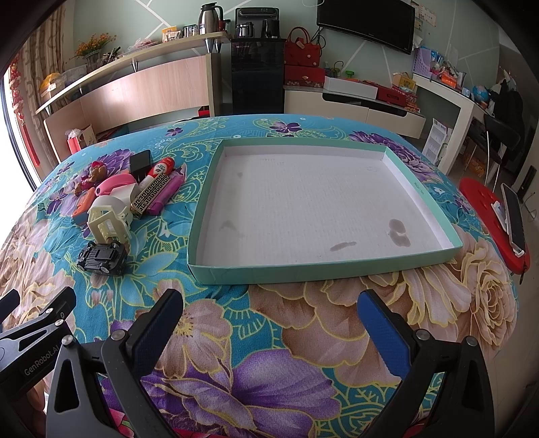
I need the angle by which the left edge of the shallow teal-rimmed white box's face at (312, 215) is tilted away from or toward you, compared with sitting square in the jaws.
0 degrees
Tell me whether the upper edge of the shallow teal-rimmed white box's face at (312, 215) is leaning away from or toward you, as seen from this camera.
away from me
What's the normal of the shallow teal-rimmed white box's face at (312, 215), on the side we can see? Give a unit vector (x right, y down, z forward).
[0.01, -0.70, -0.72]
